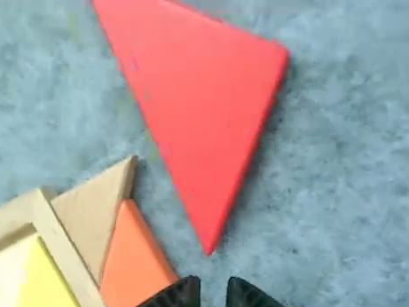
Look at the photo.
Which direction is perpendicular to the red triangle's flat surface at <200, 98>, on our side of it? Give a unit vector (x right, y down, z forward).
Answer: [-0.24, 0.04, -0.97]
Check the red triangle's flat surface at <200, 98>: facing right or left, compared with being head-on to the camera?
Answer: left
